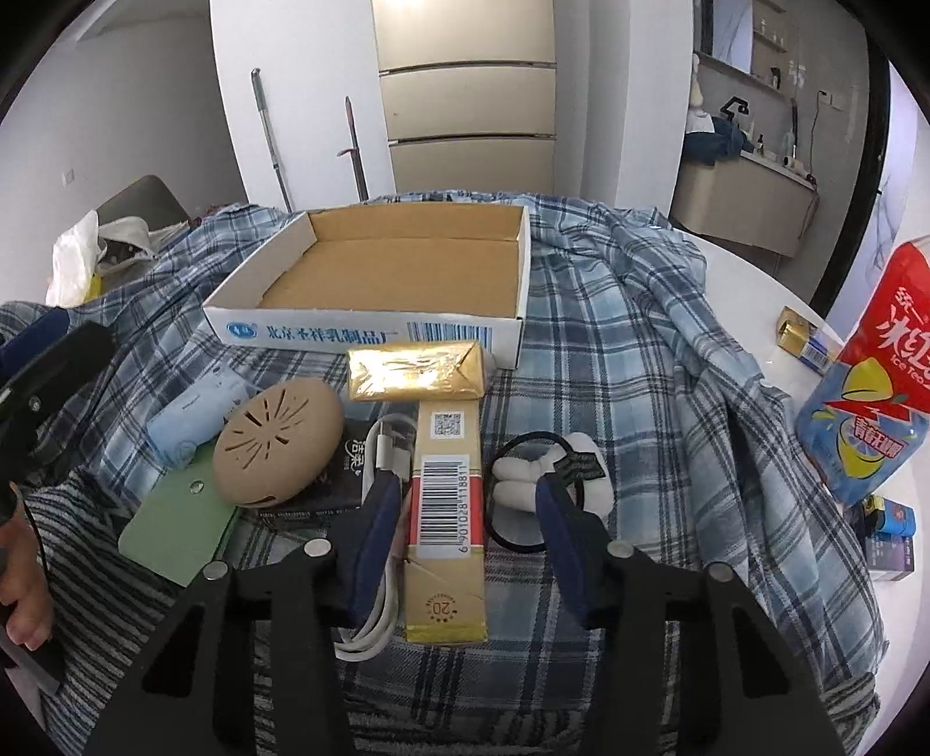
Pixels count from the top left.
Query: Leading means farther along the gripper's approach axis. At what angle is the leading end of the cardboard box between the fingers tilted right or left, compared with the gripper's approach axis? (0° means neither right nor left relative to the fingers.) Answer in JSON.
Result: {"direction": "none", "degrees": 0}
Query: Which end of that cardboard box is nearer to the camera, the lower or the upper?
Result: the lower end
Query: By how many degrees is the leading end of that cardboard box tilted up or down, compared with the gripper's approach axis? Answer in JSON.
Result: {"direction": "up", "degrees": 36}
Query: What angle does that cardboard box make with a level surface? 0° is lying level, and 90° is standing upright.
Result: 1 degree
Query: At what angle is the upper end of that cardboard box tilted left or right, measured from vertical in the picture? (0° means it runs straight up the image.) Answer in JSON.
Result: {"direction": "right", "degrees": 1}
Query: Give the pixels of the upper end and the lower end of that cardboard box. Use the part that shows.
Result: column 449, row 399 and column 443, row 644
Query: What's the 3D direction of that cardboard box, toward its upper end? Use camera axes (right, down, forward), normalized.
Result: [0.00, -0.75, 0.66]
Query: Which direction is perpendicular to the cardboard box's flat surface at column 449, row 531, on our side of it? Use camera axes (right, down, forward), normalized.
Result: [-0.14, -0.65, -0.74]
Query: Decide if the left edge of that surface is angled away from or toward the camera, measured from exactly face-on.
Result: away
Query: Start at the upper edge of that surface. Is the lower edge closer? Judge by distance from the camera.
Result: yes
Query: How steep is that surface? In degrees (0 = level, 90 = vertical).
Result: 6 degrees
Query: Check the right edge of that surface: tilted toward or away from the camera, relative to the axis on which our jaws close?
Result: toward
